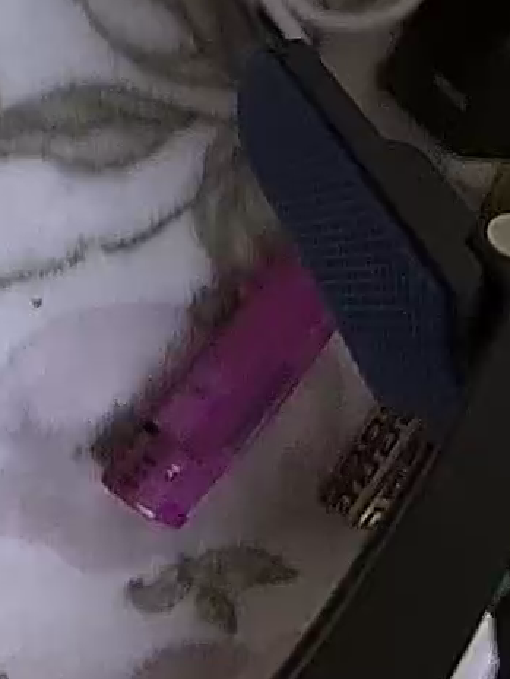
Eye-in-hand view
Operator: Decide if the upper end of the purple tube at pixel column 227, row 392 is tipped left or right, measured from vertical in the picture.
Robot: Right.
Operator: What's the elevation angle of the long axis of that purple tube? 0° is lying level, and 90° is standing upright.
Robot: 2°.
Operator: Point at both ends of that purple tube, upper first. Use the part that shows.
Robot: column 313, row 270 and column 132, row 508
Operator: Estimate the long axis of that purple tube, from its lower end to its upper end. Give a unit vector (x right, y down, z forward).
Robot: [0.55, -0.83, 0.03]
